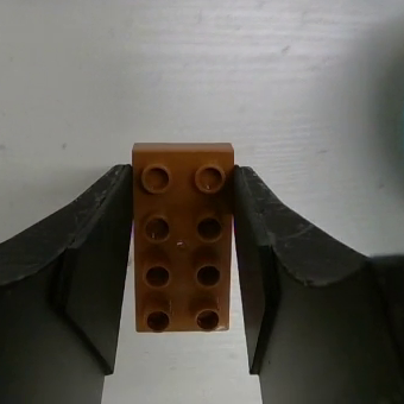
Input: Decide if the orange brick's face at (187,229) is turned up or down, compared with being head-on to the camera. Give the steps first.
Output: Normal (right, down, forward): [0.02, 0.36, -0.93]
Result: Down.
